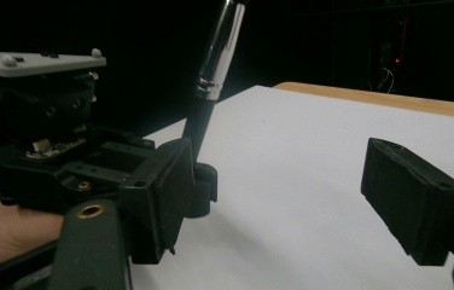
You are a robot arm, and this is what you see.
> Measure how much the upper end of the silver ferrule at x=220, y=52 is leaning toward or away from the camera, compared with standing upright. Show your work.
Ends: upper x=237, y=1; lower x=204, y=99
Axis, lower to upper (right, down, forward): (0.33, -0.83, -0.45)
Up: (-0.22, -0.85, -0.47)
Result: 2 degrees toward
